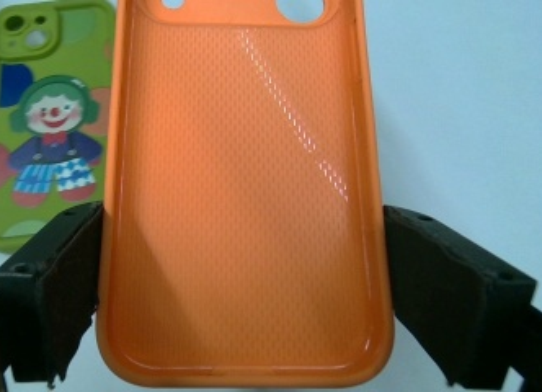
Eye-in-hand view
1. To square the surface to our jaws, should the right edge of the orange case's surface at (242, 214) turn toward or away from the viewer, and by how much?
0 deg
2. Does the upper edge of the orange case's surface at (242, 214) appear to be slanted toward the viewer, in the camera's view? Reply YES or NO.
NO
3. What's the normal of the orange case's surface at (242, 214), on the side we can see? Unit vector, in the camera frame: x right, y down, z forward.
(0.19, -0.23, -0.95)
